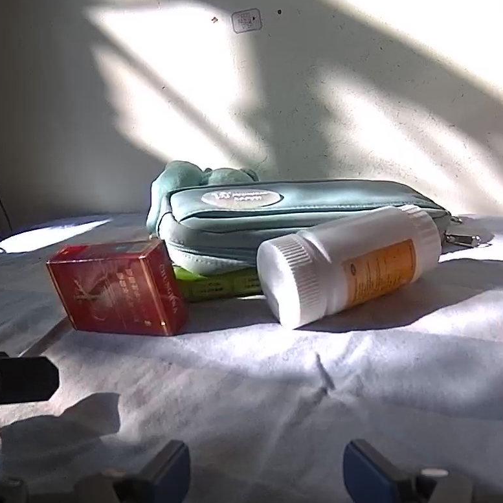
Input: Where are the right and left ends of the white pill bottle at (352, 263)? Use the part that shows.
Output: (439, 231) and (265, 296)
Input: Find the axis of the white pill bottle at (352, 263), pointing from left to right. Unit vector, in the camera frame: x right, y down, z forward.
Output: x=0.89, y=-0.31, z=0.32
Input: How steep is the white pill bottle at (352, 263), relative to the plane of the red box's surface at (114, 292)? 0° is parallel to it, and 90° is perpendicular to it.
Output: 48 degrees
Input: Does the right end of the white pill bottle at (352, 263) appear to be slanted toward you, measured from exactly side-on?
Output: nope
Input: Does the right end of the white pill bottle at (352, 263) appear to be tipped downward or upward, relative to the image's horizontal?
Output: upward
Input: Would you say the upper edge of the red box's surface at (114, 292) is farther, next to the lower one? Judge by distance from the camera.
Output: nope
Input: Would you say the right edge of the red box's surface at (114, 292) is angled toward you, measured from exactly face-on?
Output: yep
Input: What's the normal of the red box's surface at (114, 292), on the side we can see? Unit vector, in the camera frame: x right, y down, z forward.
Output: x=-0.39, y=0.41, z=-0.83
